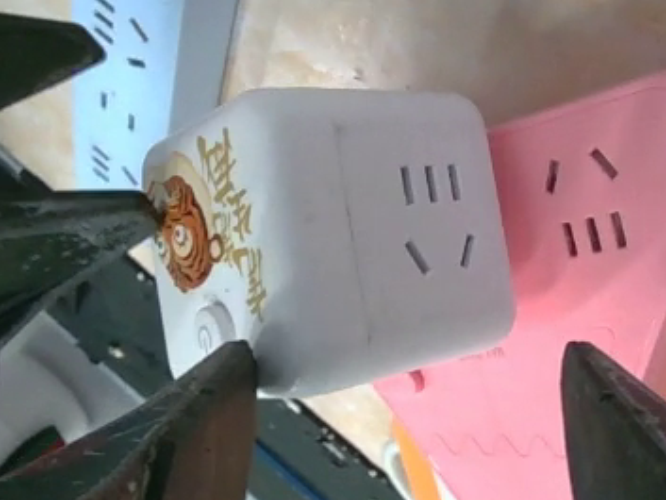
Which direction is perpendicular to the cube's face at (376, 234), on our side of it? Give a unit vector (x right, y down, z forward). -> (0.51, -0.15, -0.85)
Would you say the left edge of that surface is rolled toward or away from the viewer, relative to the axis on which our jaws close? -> Toward.
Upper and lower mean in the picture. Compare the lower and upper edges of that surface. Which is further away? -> Upper.
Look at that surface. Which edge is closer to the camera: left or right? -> Left.
